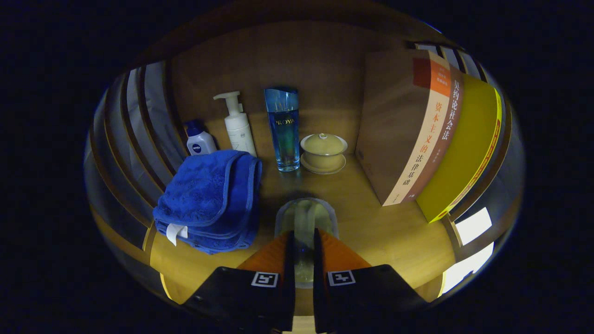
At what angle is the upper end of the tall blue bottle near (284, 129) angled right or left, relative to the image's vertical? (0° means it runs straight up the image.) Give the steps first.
Ends: upper (281, 87); lower (288, 172)
Result: 4° left.

